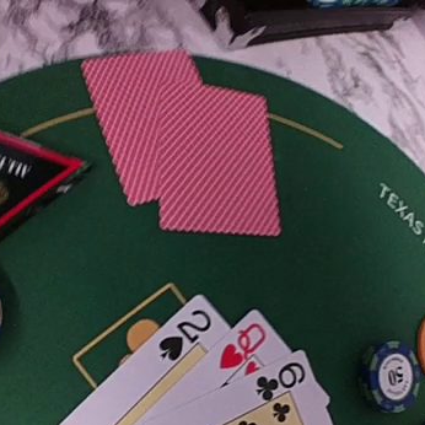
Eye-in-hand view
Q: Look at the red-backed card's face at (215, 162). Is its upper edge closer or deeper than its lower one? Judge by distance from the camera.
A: Deeper.
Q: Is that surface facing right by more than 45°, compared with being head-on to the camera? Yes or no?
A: No.
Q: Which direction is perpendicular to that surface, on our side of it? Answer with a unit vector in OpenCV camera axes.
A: [0.35, -0.36, -0.86]
